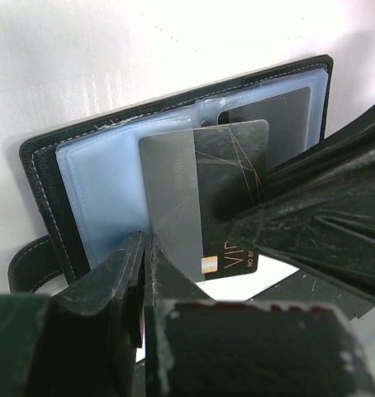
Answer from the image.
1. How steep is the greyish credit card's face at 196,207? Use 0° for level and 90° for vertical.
15°
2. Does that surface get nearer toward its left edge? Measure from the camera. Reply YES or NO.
YES
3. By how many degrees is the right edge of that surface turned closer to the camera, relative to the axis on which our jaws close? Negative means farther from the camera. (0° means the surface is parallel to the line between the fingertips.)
-14
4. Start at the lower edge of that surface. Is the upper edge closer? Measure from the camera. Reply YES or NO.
YES
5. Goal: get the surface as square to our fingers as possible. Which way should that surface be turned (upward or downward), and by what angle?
turn it 24° down
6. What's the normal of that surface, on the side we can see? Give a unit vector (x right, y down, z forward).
(0.32, 0.43, -0.85)
